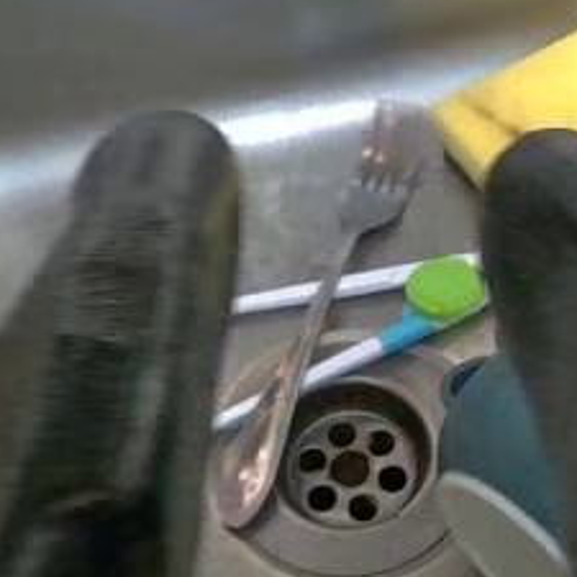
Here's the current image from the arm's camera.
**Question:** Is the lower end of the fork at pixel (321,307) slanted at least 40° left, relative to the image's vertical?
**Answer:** No.

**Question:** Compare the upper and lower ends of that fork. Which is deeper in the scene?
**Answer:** Upper.

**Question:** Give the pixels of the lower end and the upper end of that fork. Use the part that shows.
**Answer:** (219,523) and (416,106)

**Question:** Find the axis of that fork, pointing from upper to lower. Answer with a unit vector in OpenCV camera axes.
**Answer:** x=-0.39, y=0.77, z=-0.50

